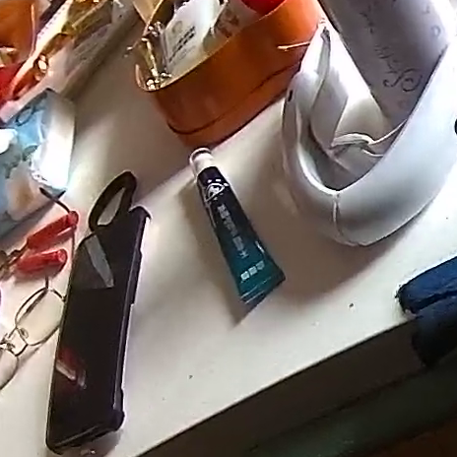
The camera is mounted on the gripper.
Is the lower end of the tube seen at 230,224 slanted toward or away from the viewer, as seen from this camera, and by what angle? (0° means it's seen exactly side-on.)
Toward the viewer by 47°.
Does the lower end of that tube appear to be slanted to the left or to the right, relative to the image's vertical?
To the right.
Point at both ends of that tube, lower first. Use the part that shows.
267,298 and 197,149
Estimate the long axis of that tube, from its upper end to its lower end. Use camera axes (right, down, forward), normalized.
(0.33, 0.61, -0.72)
